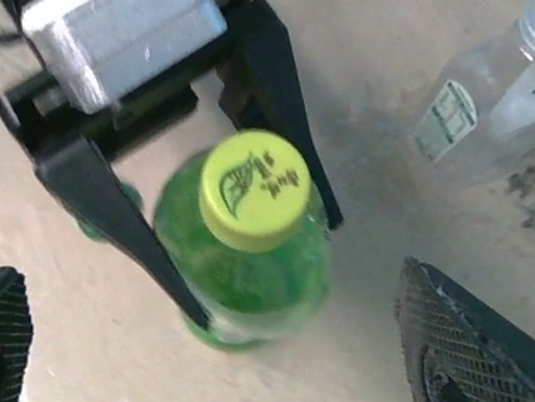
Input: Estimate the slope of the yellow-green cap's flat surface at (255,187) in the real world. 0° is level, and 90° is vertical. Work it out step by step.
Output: Normal (right, down, forward): (0.11, -0.17, -0.98)
Up: (0.11, -0.33, -0.94)
Result: 10°
